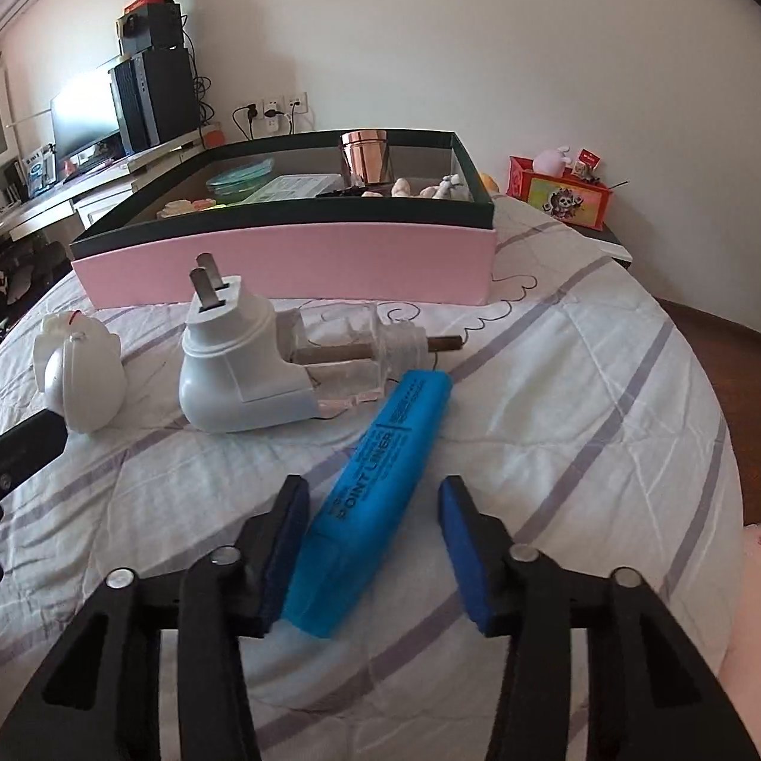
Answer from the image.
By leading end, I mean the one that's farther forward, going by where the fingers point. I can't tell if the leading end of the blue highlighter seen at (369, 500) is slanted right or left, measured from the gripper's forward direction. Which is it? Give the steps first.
Ends: upper (432, 367); lower (302, 630)
Axis, lower to upper (right, down, forward): [0.39, -0.69, 0.61]
Fingers: [-0.03, -0.22, 0.98]
Result: Right

